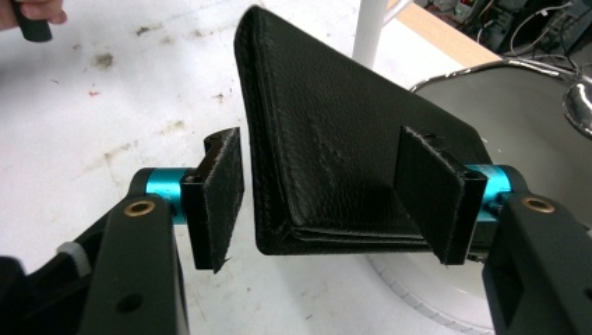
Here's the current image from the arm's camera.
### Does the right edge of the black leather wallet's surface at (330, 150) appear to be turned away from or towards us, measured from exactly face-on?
away from us

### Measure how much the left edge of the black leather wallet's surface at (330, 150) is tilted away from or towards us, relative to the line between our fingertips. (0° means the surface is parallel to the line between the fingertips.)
33 degrees towards us

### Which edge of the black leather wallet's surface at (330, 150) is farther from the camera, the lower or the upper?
the upper edge

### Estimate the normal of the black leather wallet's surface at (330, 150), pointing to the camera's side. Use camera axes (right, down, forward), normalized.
x=0.55, y=-0.41, z=-0.72

